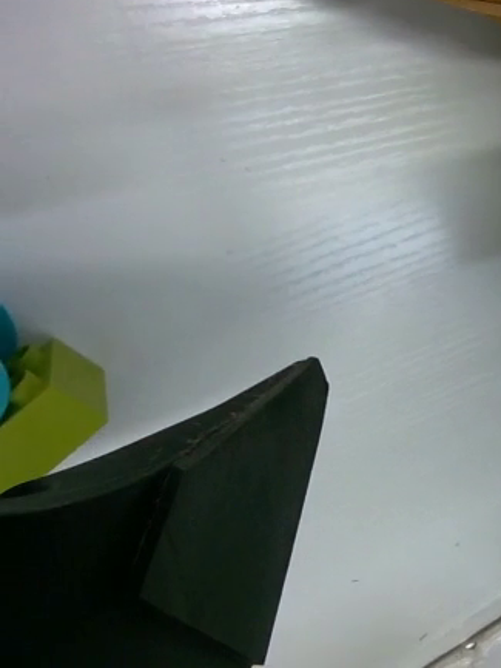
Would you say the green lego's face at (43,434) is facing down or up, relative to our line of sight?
down

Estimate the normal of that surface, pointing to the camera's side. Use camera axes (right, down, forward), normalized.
x=0.26, y=0.41, z=-0.88

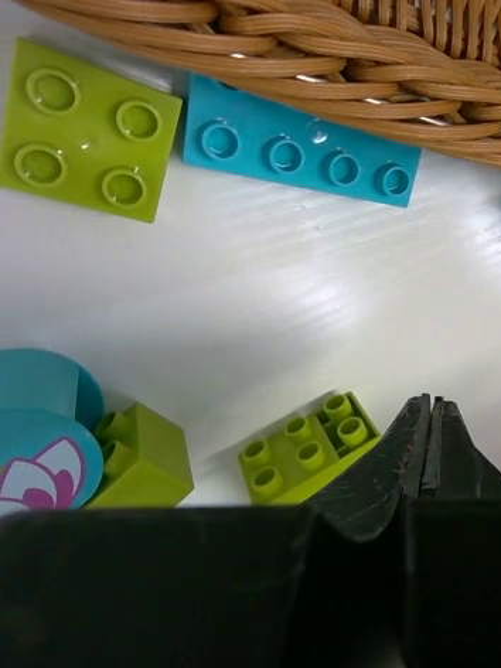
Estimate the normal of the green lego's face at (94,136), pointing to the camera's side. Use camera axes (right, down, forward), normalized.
x=0.14, y=0.42, z=-0.90

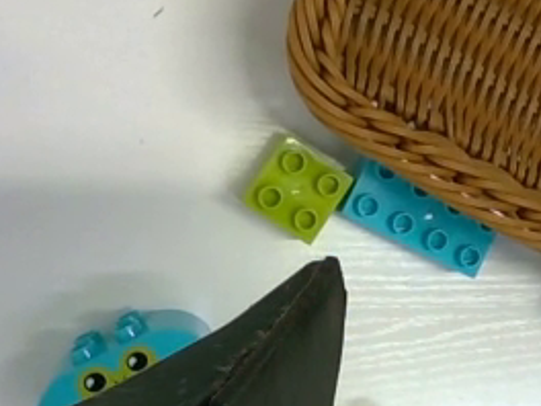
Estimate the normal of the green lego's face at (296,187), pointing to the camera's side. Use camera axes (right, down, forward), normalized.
x=0.02, y=0.06, z=-1.00

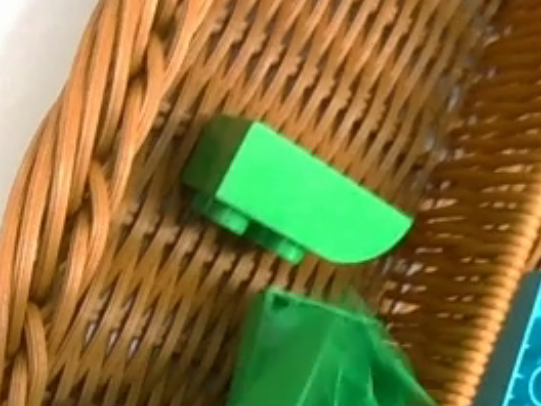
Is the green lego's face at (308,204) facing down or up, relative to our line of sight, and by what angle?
down by 5°

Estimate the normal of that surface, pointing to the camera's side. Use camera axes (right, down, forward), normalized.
x=0.35, y=0.08, z=-0.93

